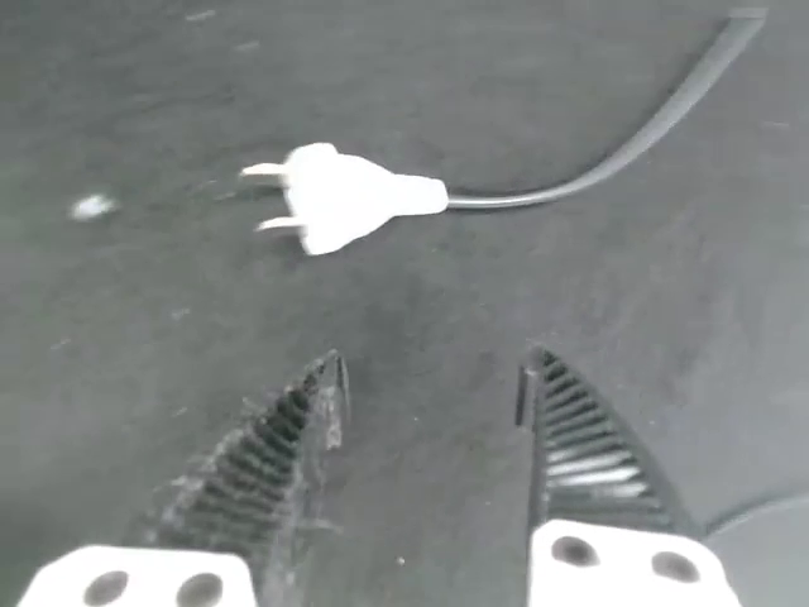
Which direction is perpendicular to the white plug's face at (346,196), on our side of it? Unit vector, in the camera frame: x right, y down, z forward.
[0.46, 0.35, -0.81]

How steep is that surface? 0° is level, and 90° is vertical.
1°.

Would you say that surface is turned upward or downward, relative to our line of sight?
Downward.

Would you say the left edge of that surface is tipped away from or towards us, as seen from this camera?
Towards us.

